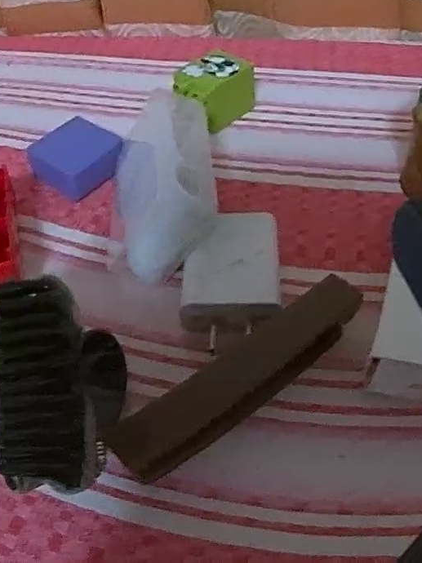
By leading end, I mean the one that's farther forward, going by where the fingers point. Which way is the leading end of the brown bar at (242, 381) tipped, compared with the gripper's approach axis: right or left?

Right.

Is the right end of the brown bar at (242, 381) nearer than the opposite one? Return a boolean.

False

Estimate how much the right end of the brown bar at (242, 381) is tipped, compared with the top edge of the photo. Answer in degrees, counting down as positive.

-37

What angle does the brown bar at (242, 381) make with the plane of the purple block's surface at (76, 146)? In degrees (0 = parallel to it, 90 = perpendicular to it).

3 degrees.

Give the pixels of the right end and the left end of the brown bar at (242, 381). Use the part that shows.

(354, 285) and (120, 463)

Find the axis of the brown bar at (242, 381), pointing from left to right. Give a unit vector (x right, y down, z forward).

[0.76, -0.52, 0.40]

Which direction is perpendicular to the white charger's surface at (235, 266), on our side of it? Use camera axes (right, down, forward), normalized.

[-0.02, -0.57, -0.82]

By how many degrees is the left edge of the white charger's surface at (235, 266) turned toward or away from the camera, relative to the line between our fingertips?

4 degrees away.

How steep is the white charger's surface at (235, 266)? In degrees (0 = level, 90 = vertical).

2 degrees.

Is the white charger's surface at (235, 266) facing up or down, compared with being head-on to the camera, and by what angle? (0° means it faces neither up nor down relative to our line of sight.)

37 degrees up.

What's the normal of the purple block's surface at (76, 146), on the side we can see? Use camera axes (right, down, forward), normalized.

[-0.03, -0.56, -0.83]

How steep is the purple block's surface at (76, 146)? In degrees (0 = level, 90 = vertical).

3 degrees.

